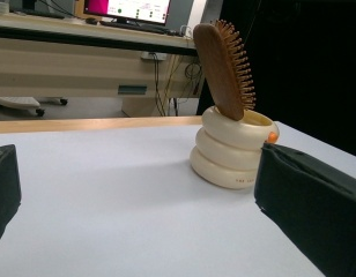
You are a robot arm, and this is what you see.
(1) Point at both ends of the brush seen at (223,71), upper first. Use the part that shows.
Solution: (210,19) and (236,120)
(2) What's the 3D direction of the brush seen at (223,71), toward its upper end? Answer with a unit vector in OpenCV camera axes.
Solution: [-0.30, -0.83, -0.47]
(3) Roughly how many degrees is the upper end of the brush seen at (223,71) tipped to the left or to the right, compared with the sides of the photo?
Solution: Left by 14°
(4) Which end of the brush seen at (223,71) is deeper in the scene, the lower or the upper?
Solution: Lower
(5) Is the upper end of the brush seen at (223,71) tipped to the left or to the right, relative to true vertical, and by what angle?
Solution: Left by 30°
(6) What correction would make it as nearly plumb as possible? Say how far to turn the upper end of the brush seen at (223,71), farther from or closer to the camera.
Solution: Turn it farther from the camera by 14°
